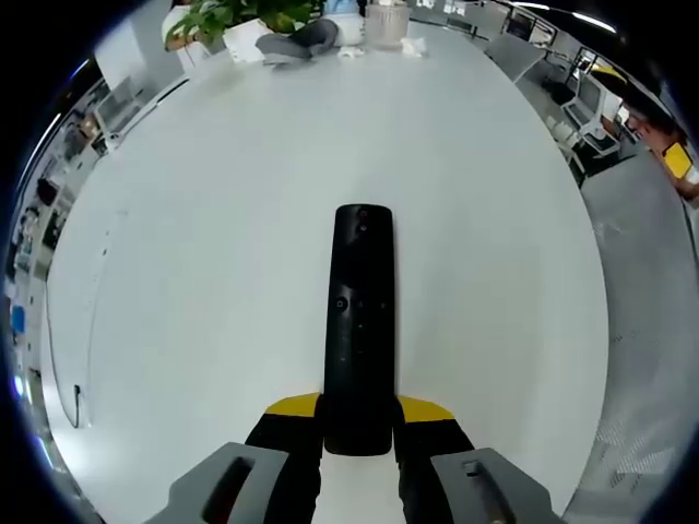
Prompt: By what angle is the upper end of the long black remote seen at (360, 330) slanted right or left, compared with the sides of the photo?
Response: 1 degree right

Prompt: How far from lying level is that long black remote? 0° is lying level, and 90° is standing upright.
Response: 1 degree

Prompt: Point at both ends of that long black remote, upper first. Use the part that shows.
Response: (363, 204) and (357, 455)

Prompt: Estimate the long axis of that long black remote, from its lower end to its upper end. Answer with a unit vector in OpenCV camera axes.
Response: (0.04, -0.93, 0.36)

